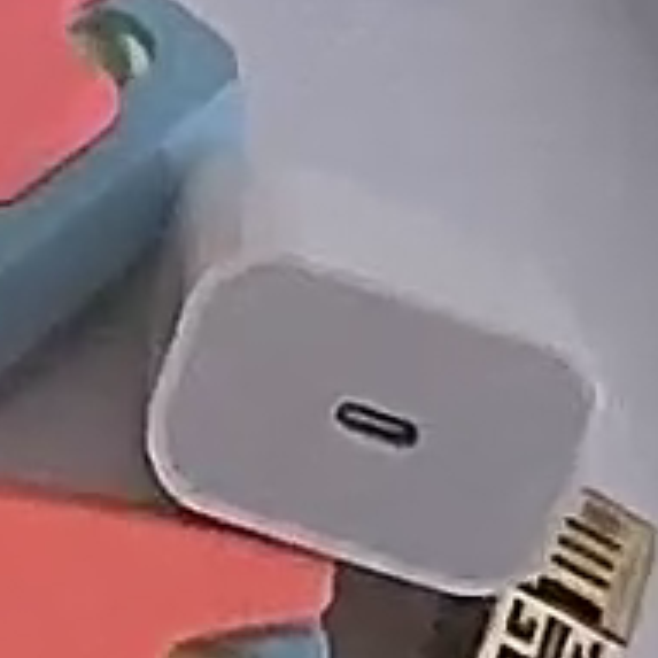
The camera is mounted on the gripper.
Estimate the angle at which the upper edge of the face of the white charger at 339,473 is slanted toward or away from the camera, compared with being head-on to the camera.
toward the camera by 19°
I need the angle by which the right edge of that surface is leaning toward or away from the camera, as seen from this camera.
away from the camera by 6°
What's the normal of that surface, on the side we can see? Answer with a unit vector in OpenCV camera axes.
x=0.10, y=0.27, z=-0.96
